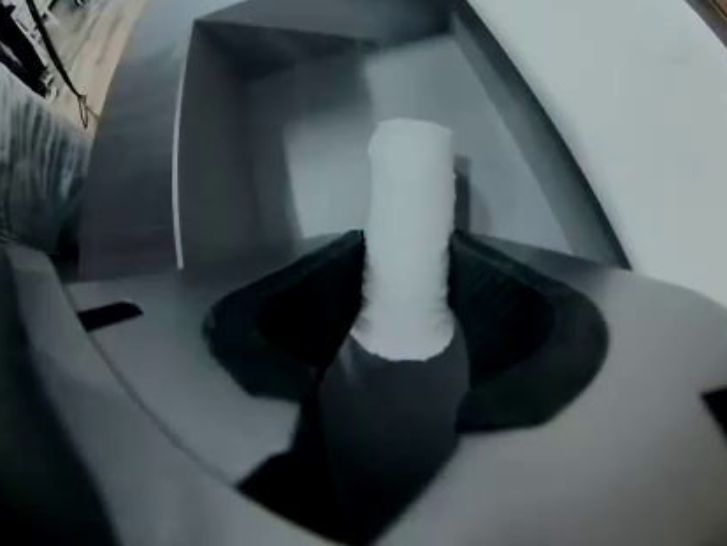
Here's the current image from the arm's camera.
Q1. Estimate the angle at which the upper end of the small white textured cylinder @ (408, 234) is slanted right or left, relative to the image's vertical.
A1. 2° right

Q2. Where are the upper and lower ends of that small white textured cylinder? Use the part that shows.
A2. (413, 121) and (403, 359)

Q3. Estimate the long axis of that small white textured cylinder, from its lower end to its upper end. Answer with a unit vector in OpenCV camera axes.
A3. (0.06, -0.98, -0.19)

